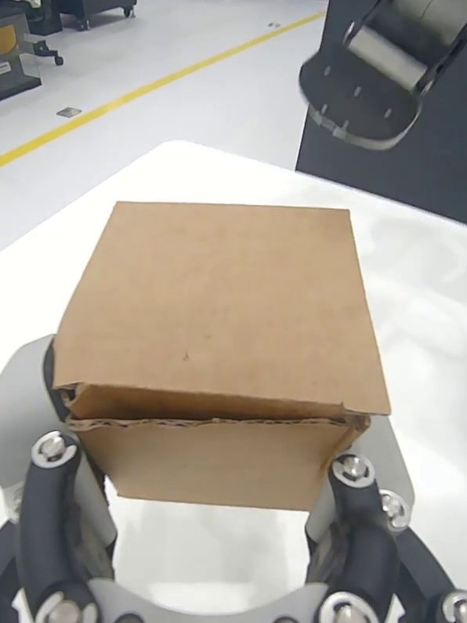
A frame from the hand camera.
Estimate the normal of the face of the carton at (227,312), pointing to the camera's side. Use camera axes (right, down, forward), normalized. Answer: [0.00, -0.73, -0.69]
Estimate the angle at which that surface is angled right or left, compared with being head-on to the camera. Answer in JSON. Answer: {"direction": "left", "degrees": 1}
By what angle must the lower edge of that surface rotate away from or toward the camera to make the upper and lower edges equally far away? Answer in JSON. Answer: {"turn": "away", "degrees": 46}
